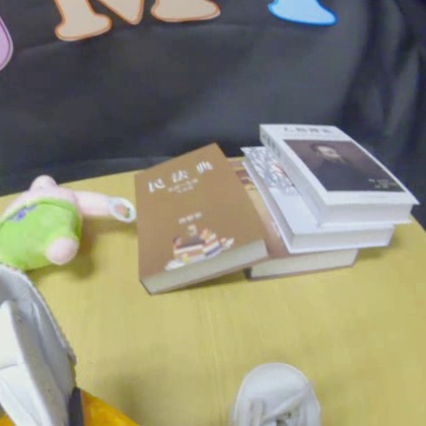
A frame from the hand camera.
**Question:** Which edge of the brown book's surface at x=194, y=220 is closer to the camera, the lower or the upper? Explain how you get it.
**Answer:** Normal (right, down, forward): (-0.31, -0.72, -0.62)
Result: Lower

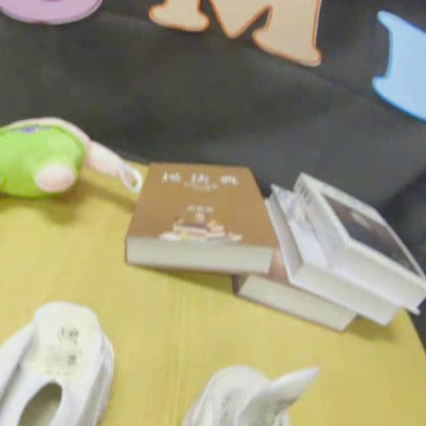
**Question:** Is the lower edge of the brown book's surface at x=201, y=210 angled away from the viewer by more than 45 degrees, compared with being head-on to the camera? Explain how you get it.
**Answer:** Normal (right, down, forward): (0.08, -0.89, -0.44)
Result: No

